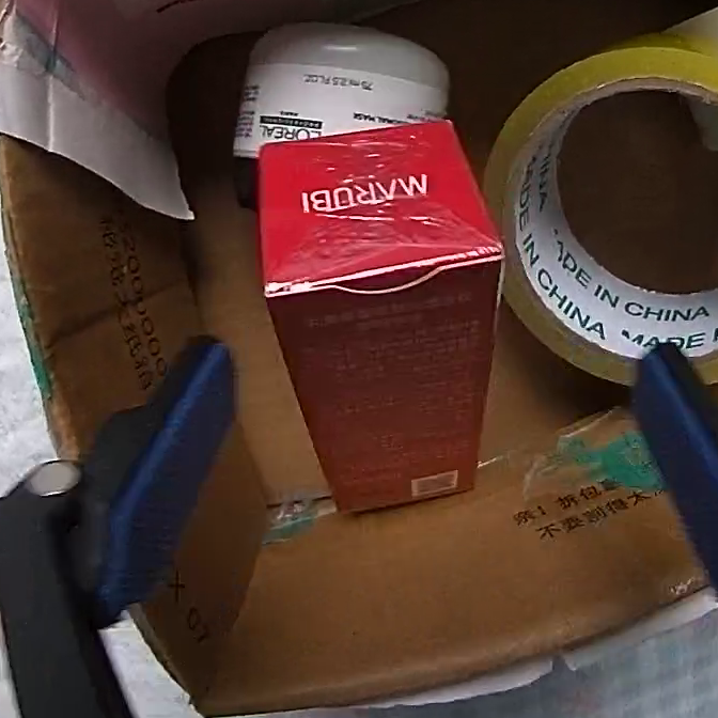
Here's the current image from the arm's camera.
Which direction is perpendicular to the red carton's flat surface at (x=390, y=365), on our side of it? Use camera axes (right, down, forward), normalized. [0.14, 0.81, -0.57]
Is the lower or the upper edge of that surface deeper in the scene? The lower edge.
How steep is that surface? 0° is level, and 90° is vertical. 42 degrees.
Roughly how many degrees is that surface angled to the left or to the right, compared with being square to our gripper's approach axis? 13 degrees to the right.
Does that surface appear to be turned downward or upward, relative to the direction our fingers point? Downward.
